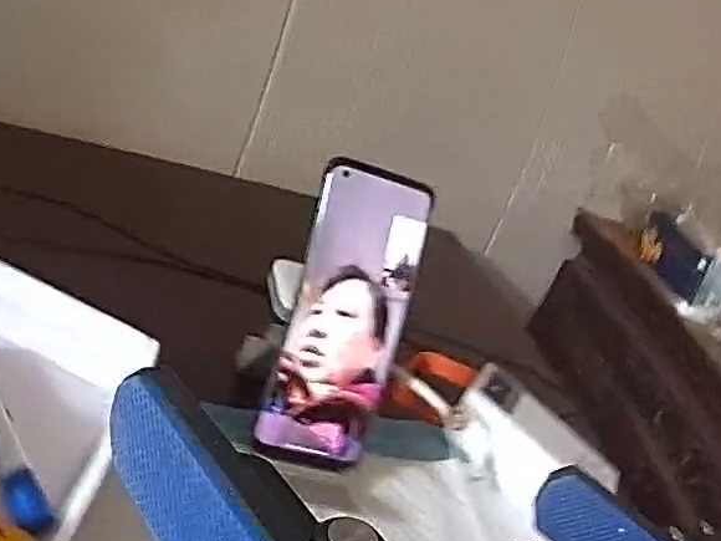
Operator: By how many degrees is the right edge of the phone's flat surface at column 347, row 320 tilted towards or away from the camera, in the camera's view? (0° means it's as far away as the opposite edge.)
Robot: 26° away from the camera
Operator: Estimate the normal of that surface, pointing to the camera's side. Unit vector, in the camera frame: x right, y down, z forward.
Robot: x=0.45, y=0.09, z=-0.89
